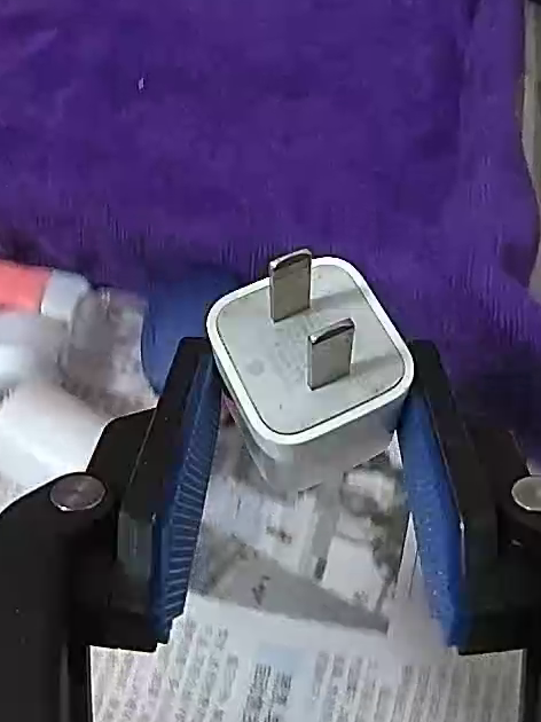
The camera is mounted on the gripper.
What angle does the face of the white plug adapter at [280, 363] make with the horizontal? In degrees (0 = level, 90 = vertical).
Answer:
7°
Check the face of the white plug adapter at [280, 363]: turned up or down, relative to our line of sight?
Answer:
up
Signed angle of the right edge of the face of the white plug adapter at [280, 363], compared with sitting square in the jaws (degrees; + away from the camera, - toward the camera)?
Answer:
0
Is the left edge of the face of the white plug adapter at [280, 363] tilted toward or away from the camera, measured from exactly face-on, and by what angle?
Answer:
away by 2°
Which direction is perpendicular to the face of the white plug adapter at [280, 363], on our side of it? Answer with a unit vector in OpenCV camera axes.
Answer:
[-0.04, -0.35, -0.93]
